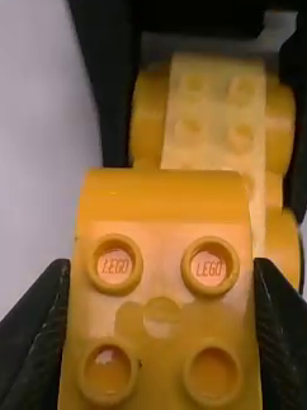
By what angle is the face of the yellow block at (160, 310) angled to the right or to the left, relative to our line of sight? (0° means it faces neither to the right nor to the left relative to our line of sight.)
right by 2°
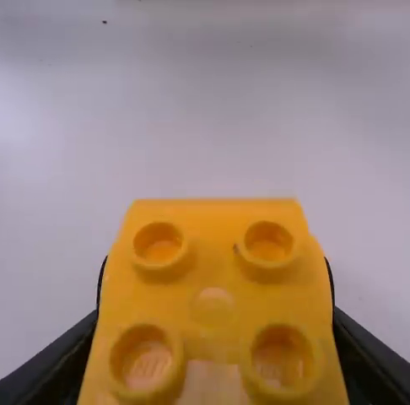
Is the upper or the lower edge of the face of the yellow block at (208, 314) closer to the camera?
lower
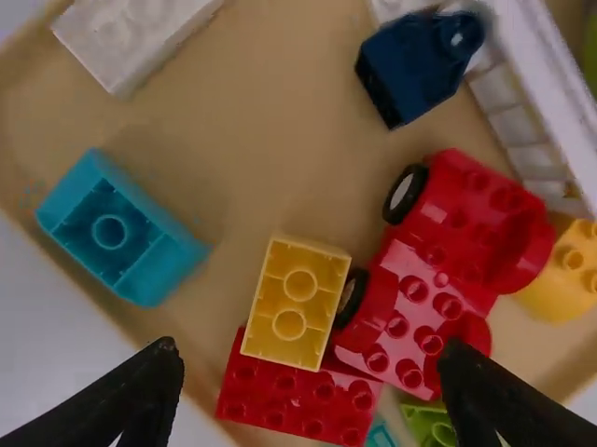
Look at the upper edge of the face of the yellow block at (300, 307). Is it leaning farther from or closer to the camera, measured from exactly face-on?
closer
